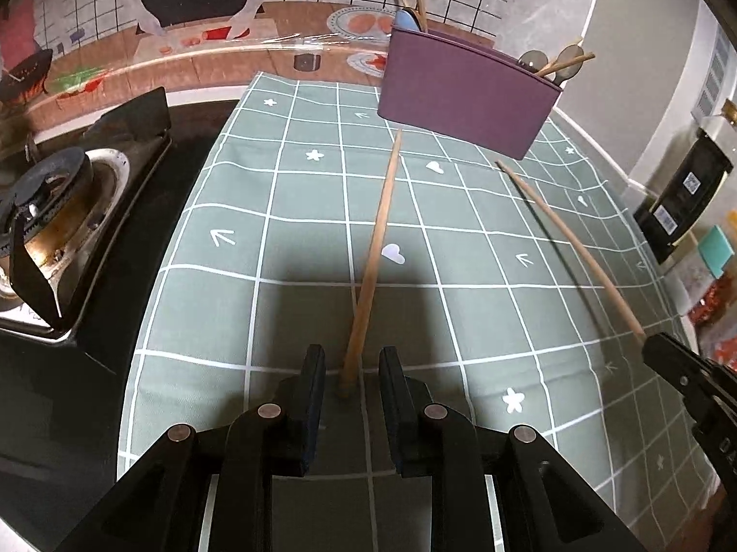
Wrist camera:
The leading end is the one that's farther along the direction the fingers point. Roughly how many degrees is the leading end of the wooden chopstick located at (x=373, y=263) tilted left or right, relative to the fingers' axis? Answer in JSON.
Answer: {"direction": "right", "degrees": 15}
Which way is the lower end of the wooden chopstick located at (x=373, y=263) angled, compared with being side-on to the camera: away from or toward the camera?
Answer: toward
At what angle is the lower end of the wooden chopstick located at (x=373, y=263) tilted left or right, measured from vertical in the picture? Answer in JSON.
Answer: {"direction": "left", "degrees": 12}
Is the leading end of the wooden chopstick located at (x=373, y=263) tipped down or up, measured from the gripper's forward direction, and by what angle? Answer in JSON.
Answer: {"direction": "up", "degrees": 37}
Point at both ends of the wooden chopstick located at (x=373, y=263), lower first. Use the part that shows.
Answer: (x=344, y=396) and (x=399, y=129)
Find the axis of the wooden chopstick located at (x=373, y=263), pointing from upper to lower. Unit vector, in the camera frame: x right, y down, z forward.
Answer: [-0.17, 0.78, -0.61]
